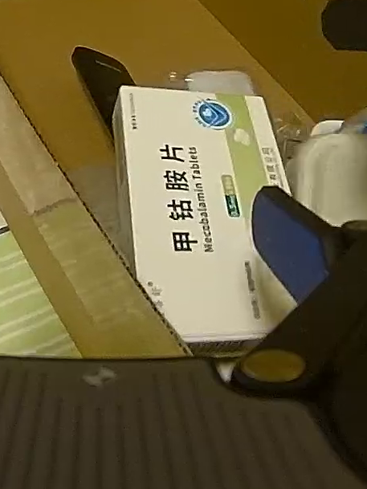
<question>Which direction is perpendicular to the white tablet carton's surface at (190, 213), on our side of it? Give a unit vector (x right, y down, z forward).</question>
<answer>(0.25, -0.51, -0.82)</answer>
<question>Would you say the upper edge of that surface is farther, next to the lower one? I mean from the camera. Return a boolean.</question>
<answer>true</answer>
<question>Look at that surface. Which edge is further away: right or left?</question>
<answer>right</answer>
